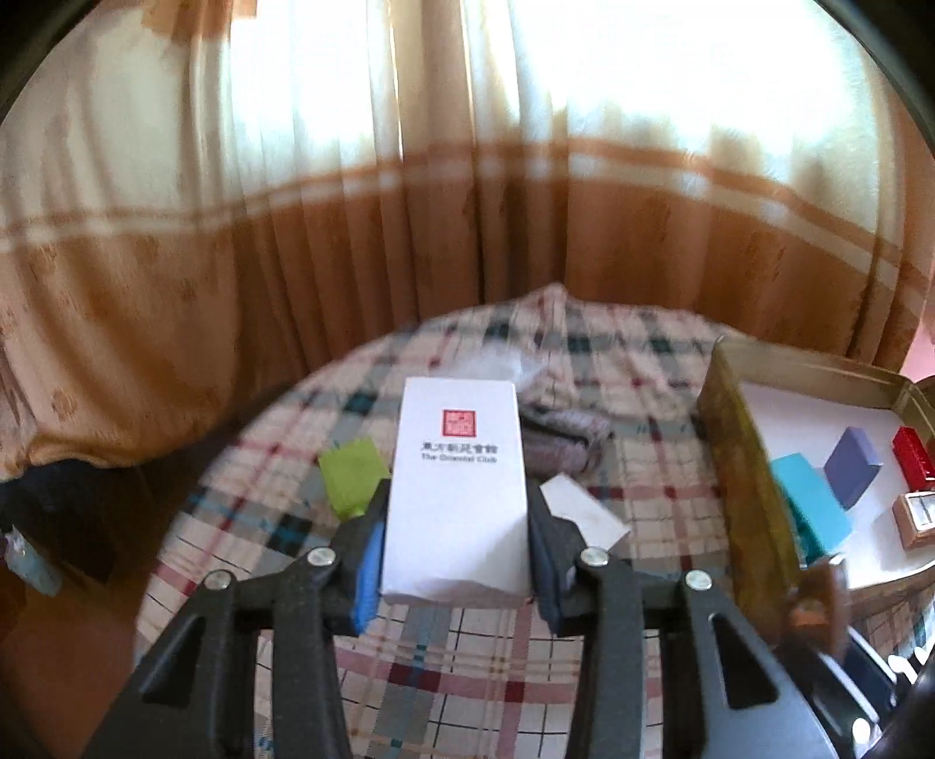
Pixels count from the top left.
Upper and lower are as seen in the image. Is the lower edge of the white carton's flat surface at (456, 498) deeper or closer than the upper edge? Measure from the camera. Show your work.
Normal (right, down, forward): [0.05, -0.68, -0.74]
Result: closer
